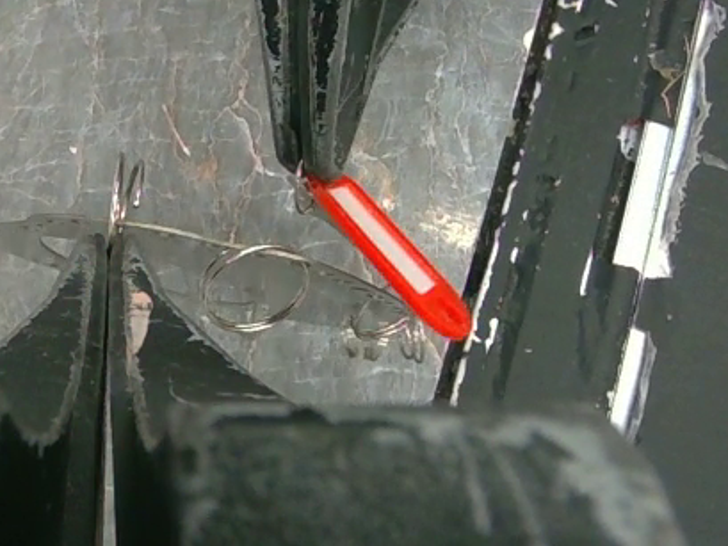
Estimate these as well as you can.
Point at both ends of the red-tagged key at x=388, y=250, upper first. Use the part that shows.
x=314, y=171 and x=469, y=335
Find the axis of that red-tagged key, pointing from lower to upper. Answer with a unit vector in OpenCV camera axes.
(-0.66, -0.75, 0.03)
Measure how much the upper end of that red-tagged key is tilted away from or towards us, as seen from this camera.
2° away from us
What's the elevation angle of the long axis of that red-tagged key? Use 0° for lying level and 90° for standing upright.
6°
